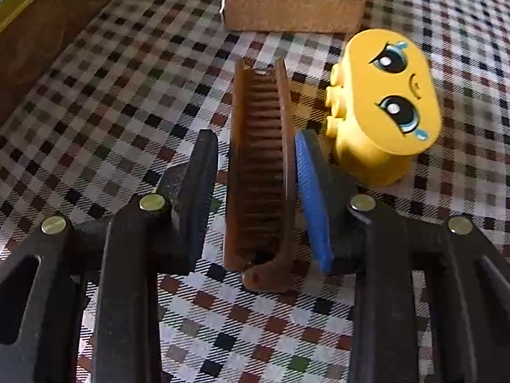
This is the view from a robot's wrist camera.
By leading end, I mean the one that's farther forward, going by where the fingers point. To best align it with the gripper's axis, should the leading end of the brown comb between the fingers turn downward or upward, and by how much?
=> Turn it down by 39°
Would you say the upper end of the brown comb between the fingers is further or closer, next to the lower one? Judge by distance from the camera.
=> Further
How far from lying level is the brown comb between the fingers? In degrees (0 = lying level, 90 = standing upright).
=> 5°
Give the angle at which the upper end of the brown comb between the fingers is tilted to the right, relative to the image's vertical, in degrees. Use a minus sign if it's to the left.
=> 0
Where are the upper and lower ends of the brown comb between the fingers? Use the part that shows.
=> (261, 58) and (260, 292)
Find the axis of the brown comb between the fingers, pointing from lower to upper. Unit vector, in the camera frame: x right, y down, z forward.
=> x=0.01, y=-0.98, z=0.21
